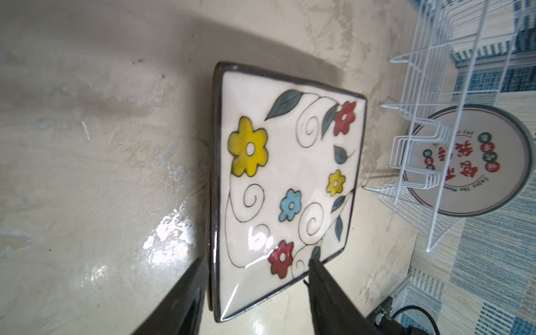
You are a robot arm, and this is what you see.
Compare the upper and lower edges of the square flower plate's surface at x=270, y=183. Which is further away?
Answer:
lower
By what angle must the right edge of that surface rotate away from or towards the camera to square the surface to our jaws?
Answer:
turn it towards the camera by 36 degrees
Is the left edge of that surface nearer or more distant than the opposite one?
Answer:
nearer
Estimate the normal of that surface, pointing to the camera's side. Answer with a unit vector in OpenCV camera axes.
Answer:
x=0.62, y=0.24, z=-0.75
